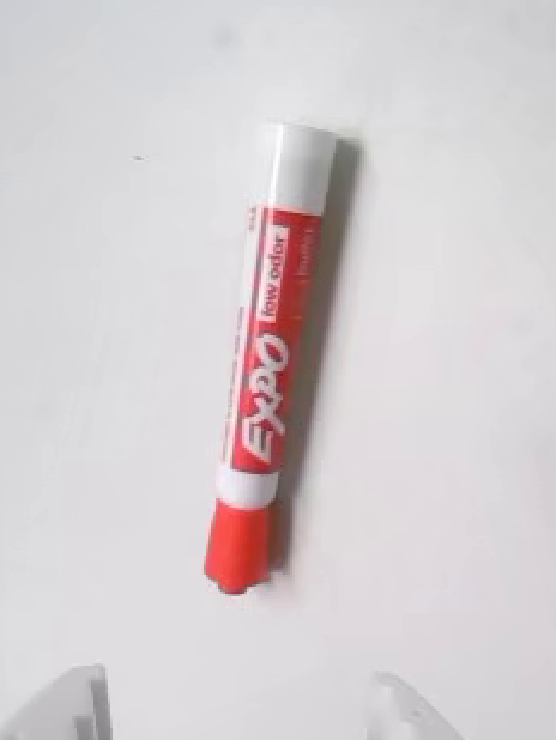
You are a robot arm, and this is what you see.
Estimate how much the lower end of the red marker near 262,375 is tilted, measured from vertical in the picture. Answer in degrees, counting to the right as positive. -8
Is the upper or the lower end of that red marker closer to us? The upper end.
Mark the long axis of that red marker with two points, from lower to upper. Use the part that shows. 230,592 and 299,126
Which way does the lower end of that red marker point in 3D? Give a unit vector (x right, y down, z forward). x=-0.16, y=0.96, z=0.24
